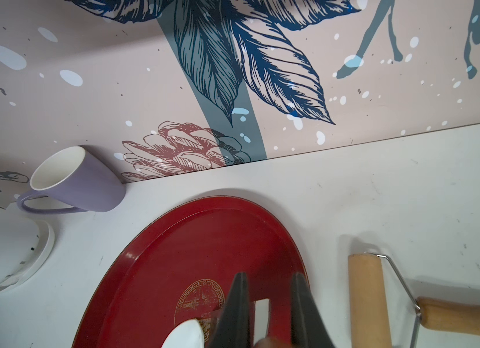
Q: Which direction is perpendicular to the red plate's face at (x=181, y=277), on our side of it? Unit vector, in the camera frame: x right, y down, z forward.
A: [-0.30, -0.57, -0.77]
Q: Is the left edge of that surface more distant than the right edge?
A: yes
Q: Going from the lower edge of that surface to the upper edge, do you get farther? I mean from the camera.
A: yes
